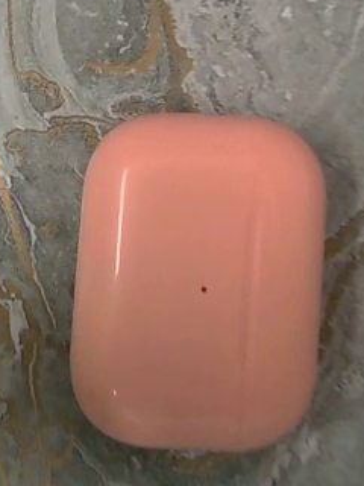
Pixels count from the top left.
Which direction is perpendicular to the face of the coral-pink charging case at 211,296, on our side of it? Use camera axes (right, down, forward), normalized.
[-0.02, 0.16, -0.99]
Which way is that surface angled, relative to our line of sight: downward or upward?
downward
